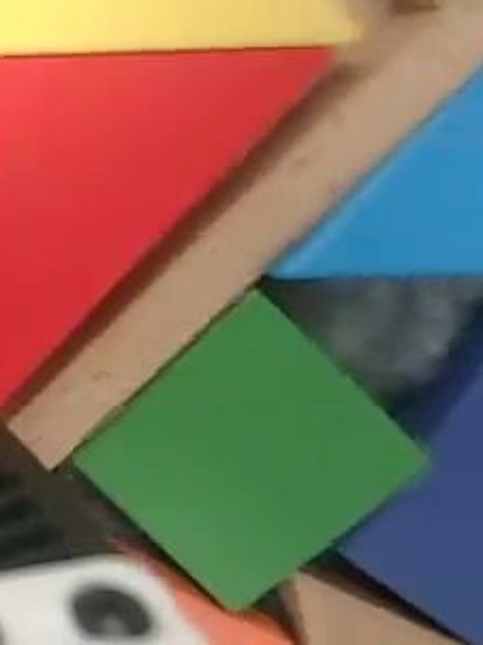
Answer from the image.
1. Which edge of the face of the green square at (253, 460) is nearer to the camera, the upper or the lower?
Upper
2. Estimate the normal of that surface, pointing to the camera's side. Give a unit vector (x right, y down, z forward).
[0.39, 0.34, -0.85]
